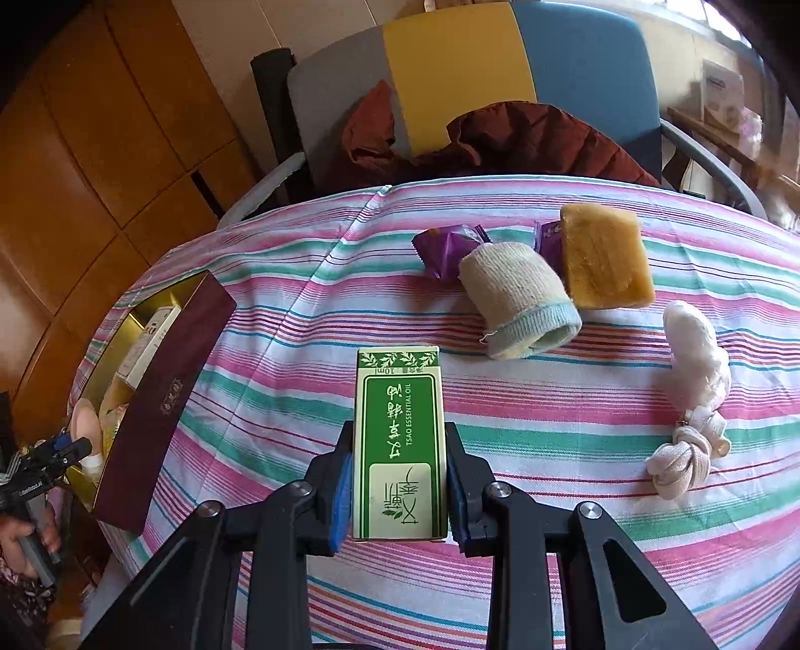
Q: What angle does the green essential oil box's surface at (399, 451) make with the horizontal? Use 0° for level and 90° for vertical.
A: 14 deg
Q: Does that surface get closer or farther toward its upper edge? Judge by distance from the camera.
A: Farther
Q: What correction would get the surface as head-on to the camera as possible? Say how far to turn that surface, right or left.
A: Turn it right by 4 deg
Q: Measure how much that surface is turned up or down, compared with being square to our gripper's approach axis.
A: Up by 43 deg
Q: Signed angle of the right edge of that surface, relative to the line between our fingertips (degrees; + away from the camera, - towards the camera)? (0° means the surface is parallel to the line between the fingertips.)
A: -4
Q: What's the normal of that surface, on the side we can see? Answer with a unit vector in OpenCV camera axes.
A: [-0.07, -0.54, -0.84]
